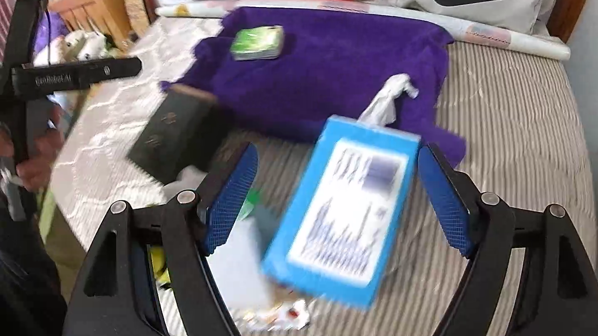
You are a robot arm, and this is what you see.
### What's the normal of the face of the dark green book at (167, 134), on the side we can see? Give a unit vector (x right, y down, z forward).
x=-0.18, y=-0.38, z=-0.91

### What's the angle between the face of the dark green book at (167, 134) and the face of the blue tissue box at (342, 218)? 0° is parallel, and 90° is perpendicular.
1 deg

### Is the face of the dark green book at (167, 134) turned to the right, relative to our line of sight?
no

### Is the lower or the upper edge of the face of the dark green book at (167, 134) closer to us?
lower

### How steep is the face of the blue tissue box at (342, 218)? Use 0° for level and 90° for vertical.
0 deg

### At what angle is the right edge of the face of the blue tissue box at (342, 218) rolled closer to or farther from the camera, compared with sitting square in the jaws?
closer by 3 deg

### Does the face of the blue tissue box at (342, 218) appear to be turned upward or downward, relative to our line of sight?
up

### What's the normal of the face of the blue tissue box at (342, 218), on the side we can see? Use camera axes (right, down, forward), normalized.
x=-0.19, y=-0.37, z=-0.91

